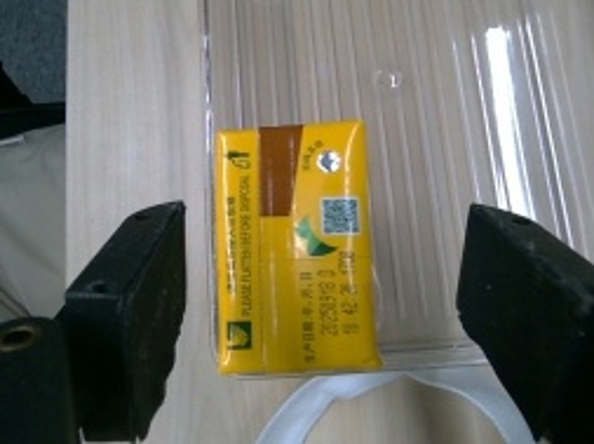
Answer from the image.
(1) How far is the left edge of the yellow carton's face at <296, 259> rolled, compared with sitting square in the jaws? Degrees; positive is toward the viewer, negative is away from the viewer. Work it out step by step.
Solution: Normal (right, down, forward): [-0.06, -0.16, -0.99]
Line between the fingertips: [1.00, 0.00, 0.05]
Result: -6
